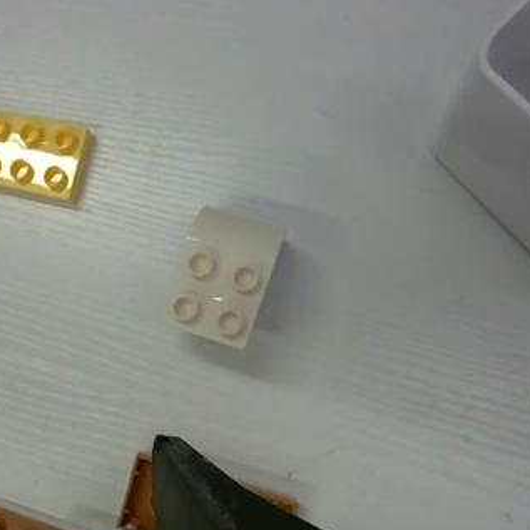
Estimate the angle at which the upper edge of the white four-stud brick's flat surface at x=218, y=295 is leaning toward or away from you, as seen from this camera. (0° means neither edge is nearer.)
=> 7° away from me
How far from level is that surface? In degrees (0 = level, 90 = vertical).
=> 2°
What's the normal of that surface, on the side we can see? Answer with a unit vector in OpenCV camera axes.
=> x=0.04, y=-0.16, z=-0.99
